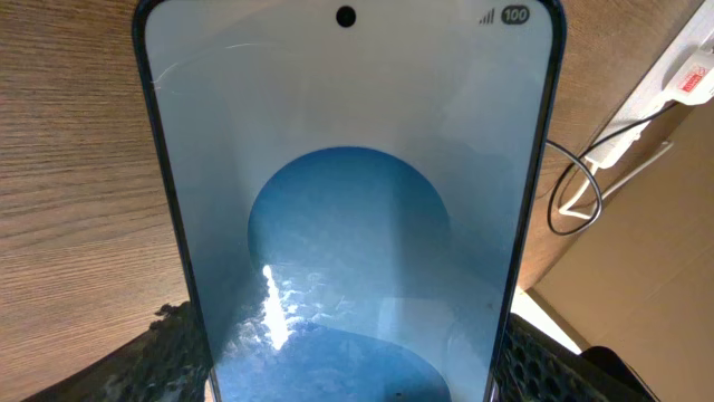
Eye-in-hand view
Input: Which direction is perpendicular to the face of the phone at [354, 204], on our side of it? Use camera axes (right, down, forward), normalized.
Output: [0.01, 0.37, -0.93]
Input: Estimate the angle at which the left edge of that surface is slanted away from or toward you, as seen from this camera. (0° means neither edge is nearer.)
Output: 0°
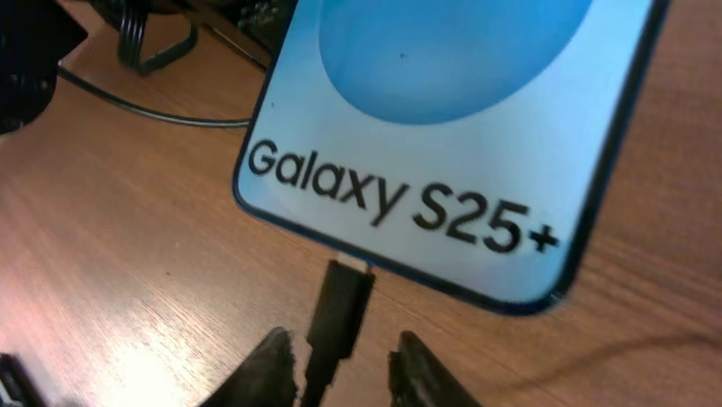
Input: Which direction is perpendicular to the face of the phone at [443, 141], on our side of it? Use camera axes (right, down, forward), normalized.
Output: [-0.39, -0.22, -0.89]
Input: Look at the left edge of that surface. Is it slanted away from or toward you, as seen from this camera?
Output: Away from me
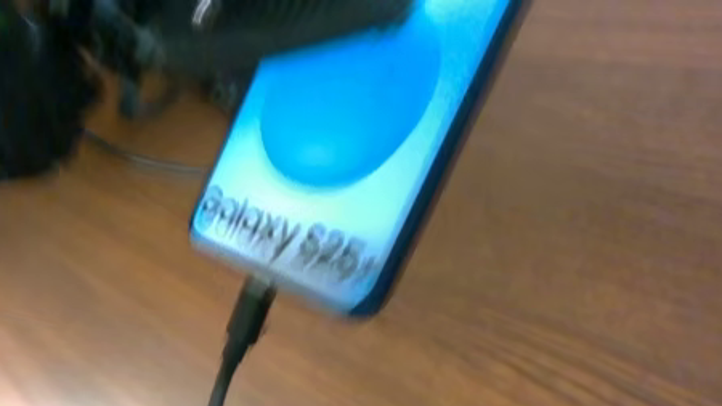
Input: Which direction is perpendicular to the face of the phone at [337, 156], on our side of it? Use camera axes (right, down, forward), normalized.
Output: [-0.45, -0.33, -0.83]
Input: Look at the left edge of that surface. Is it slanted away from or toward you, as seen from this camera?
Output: Away from me
